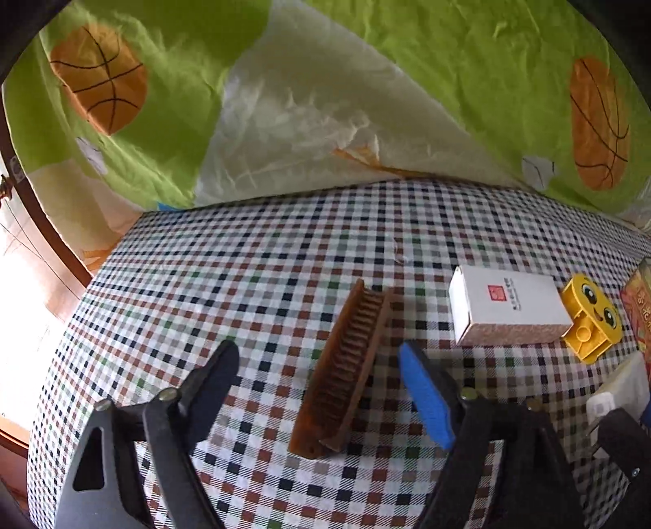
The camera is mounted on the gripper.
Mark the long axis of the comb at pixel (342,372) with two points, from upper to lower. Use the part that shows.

(374,283) and (305,458)

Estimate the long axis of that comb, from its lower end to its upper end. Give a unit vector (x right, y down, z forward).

x=0.36, y=-0.69, z=0.63

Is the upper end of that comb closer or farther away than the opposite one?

farther away

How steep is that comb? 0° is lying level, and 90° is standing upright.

1°

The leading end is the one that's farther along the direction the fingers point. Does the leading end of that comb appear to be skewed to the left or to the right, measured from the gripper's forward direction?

right

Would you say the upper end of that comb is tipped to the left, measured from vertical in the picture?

nope

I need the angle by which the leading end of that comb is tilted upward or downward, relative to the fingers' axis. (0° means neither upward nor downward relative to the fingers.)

36° up

